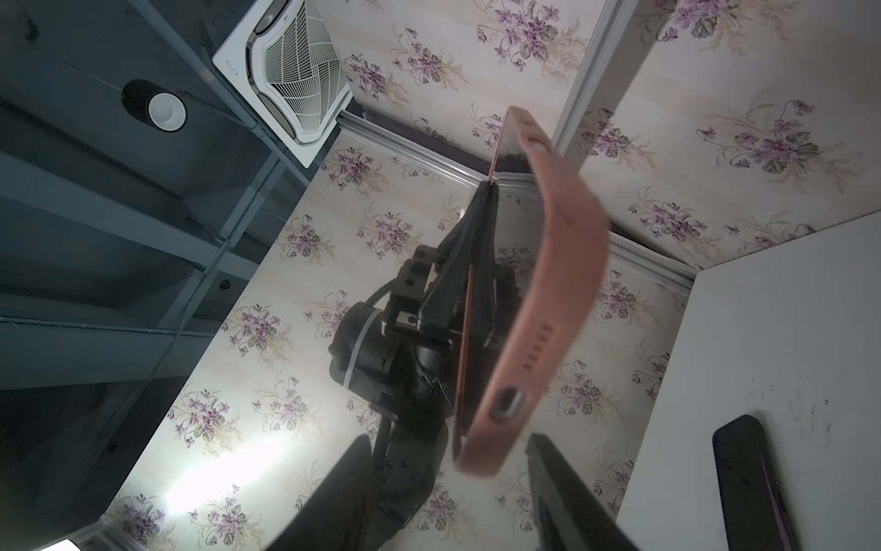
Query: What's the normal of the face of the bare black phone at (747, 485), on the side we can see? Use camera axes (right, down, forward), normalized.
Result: x=-0.88, y=-0.43, z=0.19
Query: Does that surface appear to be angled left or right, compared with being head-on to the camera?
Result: left
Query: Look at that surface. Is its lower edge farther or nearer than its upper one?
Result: nearer
